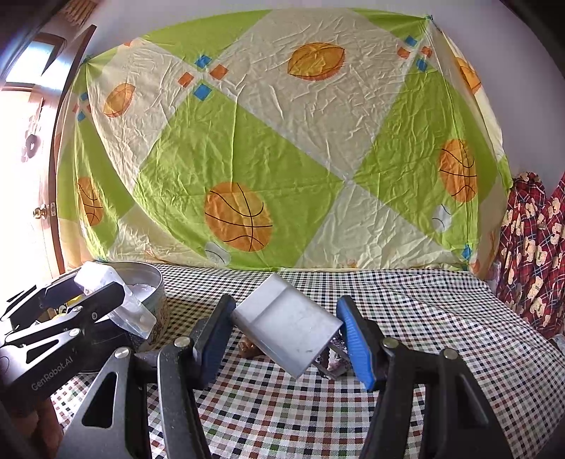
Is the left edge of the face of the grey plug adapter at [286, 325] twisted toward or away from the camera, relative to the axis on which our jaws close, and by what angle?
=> away by 4 degrees
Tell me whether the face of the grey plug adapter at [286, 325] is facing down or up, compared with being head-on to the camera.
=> up
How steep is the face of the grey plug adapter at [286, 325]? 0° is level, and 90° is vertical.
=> 40 degrees
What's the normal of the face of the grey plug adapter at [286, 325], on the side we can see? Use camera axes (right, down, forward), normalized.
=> (-0.08, -0.64, -0.76)
